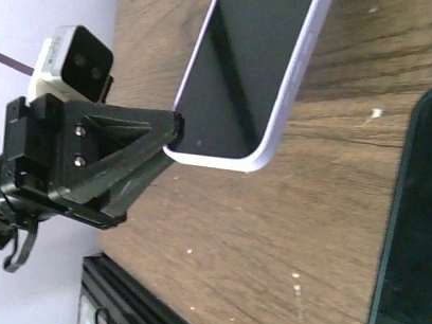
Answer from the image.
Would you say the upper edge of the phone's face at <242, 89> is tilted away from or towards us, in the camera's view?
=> Away
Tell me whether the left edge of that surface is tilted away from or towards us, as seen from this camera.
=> Away
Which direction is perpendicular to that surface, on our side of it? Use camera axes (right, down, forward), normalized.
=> x=-0.64, y=-0.36, z=-0.68
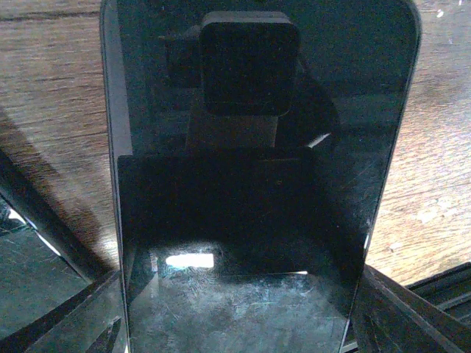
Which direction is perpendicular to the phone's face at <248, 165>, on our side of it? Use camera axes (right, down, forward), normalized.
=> x=0.06, y=0.32, z=-0.95
